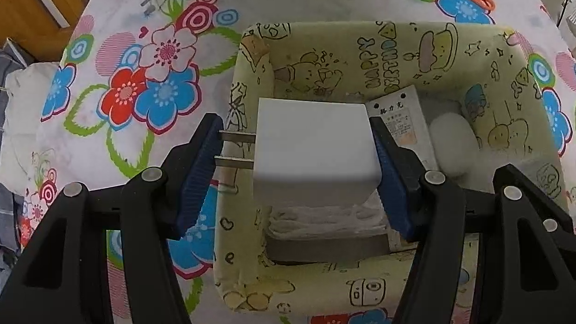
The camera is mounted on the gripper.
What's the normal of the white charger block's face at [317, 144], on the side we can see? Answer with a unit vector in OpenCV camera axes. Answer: [0.04, -0.43, -0.90]
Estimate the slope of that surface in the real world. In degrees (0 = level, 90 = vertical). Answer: 13 degrees
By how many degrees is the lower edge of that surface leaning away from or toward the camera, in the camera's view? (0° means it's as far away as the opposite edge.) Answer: toward by 29 degrees
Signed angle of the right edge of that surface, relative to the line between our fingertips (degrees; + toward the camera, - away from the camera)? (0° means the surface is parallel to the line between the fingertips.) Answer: -2
